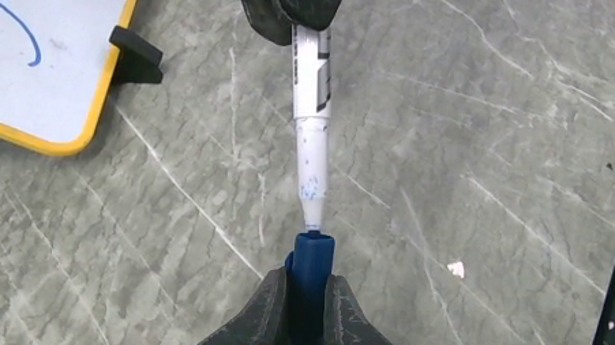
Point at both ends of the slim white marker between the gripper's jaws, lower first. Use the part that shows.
<312, 231> and <311, 26>

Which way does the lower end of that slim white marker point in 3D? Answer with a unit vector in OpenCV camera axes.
[0.00, 1.00, 0.04]

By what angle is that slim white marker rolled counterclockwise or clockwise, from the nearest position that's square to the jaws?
Counterclockwise by 1 degree

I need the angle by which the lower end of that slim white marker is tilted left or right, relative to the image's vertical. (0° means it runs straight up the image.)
0 degrees

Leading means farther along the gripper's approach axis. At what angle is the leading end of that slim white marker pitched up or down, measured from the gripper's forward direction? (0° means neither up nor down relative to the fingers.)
Up by 47 degrees

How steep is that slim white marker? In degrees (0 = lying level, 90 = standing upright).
38 degrees

